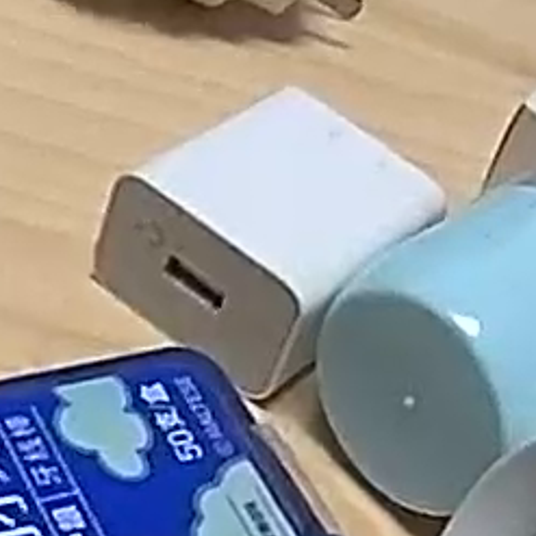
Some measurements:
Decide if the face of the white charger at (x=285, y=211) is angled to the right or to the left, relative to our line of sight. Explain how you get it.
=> Normal (right, down, forward): [0.29, -0.73, -0.62]
Result: right
